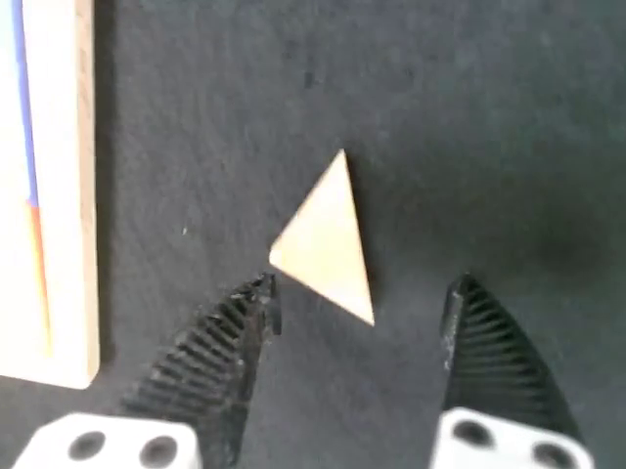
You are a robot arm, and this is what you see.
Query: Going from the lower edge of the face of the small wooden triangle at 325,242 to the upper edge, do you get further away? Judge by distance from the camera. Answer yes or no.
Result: No.
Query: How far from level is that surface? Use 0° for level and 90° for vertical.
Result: 3°.
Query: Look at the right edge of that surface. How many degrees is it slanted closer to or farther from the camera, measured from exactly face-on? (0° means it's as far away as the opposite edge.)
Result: 3° closer to the camera.
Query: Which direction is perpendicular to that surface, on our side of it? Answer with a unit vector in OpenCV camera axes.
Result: x=-0.08, y=0.42, z=-0.90
